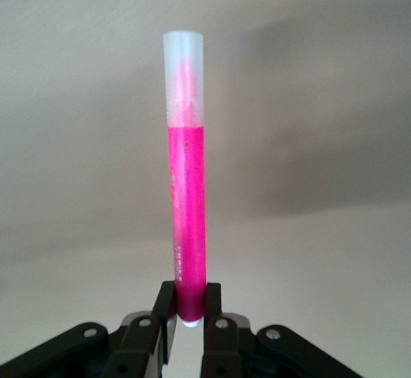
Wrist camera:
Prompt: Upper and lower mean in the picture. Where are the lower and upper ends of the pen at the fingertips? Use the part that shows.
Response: (192, 326) and (181, 31)

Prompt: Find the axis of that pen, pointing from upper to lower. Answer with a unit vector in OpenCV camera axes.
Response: (0.02, 0.96, 0.28)

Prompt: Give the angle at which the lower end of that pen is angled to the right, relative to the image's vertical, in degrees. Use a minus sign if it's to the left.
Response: 2

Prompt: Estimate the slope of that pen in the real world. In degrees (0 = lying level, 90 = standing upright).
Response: 15 degrees

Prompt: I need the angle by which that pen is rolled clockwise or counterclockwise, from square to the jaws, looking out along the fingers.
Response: 0 degrees

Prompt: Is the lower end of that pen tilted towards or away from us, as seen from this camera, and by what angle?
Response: away by 18 degrees

